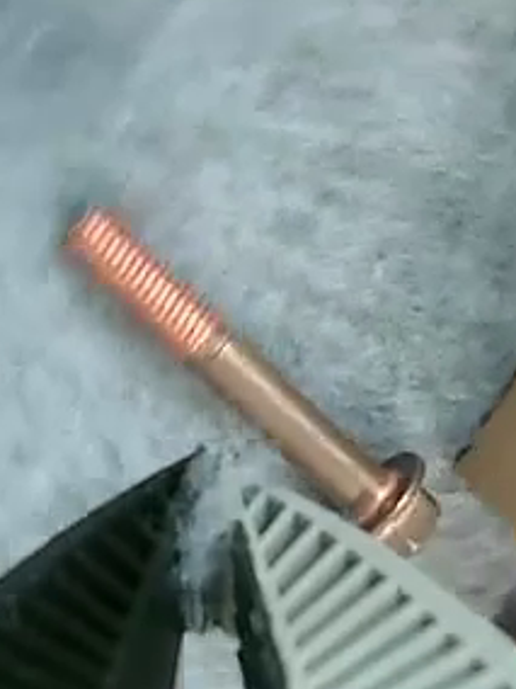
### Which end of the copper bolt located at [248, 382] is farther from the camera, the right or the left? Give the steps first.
Ends: left [73, 221]; right [423, 543]
Axis, right to left (right, down, forward): [-0.72, -0.67, -0.19]
Result: Right.

